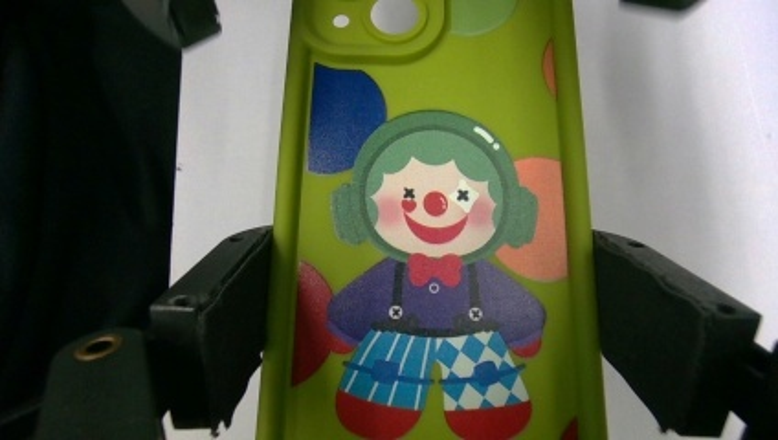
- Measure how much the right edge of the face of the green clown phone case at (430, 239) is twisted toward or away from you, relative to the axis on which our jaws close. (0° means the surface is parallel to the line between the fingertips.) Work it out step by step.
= Normal (right, down, forward): (-0.02, -0.20, -0.98)
Line between the fingertips: (1.00, 0.01, 0.01)
Result: 1° toward
